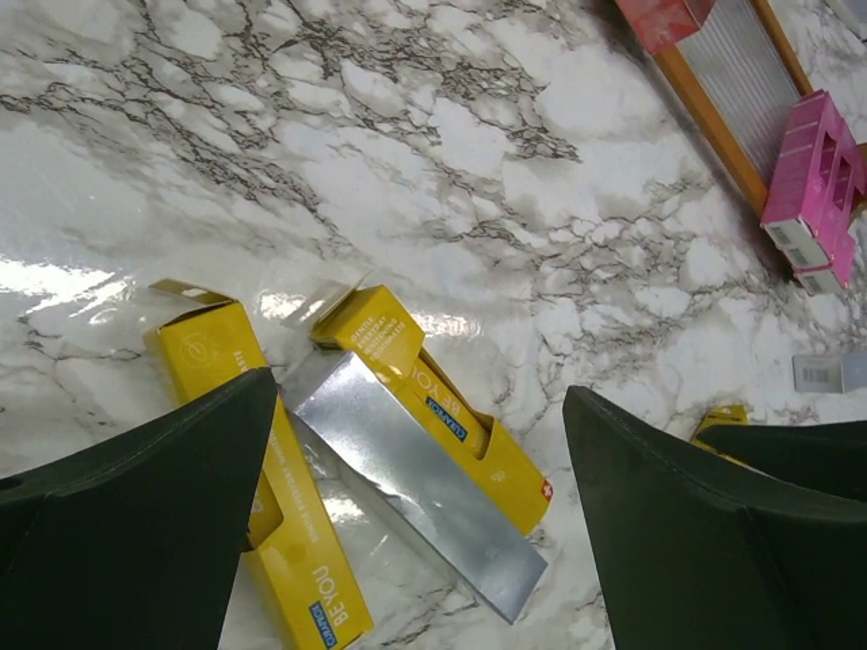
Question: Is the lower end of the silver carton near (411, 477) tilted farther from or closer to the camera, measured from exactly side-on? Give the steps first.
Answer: Ends: lower (527, 604); upper (304, 361)
Axis, upper to lower (right, down, forward): [0.57, 0.75, 0.35]
Result: Farther from the camera.

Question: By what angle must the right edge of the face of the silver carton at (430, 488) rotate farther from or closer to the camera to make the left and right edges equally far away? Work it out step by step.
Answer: Normal (right, down, forward): [0.54, -0.04, -0.84]
Result: Turn it 33 degrees closer to the camera.

